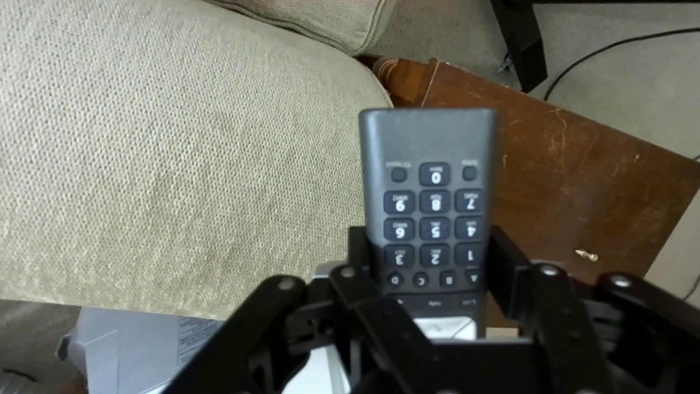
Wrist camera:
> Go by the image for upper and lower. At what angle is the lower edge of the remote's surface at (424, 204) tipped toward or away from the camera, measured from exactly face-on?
away by 12 degrees
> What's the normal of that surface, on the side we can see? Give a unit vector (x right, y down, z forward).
(0.01, 0.19, -0.98)
